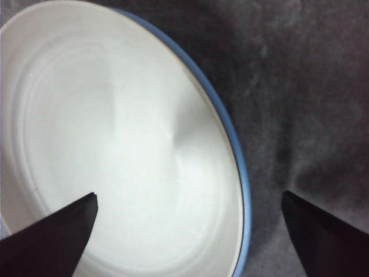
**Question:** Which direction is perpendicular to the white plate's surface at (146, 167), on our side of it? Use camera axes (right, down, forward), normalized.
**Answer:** (-0.50, 0.24, -0.83)

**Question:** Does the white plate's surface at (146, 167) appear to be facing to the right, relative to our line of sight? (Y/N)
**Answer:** N

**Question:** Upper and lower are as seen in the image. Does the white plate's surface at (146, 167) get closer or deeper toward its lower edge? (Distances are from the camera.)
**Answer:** Deeper.

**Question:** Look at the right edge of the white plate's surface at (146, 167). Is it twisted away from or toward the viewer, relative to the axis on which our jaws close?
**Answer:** Toward the viewer.

